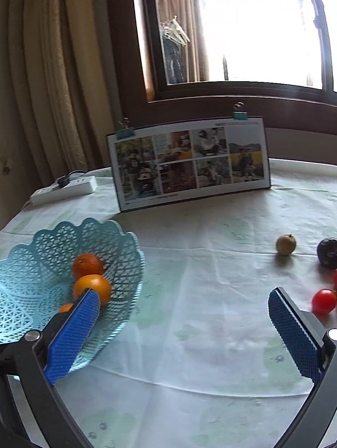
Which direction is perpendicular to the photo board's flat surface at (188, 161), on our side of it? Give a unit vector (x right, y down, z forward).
[0.05, 0.27, -0.96]

